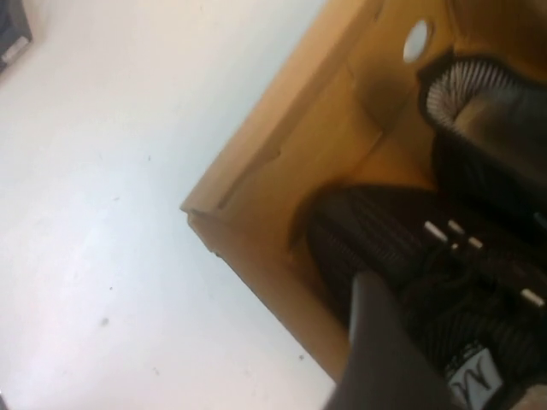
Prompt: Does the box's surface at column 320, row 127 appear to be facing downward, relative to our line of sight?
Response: Yep

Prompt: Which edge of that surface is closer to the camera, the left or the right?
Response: Left

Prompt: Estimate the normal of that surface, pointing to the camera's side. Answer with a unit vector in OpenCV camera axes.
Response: [0.60, 0.57, -0.57]

